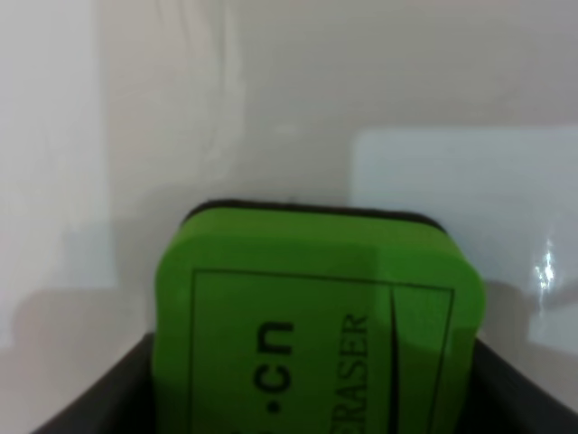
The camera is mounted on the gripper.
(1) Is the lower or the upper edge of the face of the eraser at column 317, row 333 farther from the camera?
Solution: the lower edge
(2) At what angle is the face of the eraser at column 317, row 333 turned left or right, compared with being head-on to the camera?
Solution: 3 deg right
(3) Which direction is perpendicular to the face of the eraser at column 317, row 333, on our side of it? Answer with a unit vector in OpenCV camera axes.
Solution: x=-0.01, y=0.32, z=-0.95
